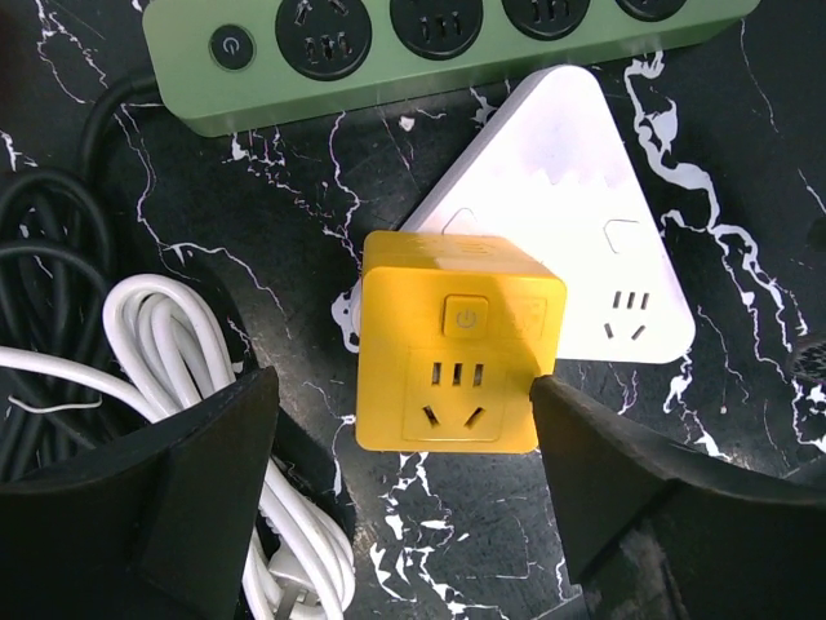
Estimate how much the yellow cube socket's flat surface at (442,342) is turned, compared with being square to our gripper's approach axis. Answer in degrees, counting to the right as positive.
5
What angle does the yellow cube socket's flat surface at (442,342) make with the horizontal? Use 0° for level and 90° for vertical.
11°
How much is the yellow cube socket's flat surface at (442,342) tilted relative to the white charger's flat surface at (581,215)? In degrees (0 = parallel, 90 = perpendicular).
1°
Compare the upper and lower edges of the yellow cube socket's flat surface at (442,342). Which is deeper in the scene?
lower
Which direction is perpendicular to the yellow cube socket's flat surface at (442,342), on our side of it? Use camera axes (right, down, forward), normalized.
(0.07, 0.31, -0.95)
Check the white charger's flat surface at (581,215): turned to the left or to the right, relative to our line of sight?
right
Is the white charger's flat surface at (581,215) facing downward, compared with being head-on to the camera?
yes
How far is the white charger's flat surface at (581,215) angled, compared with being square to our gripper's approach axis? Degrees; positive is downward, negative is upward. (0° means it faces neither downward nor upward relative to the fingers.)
-31
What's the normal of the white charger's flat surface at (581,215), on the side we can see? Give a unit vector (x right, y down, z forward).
(0.08, 0.30, -0.95)
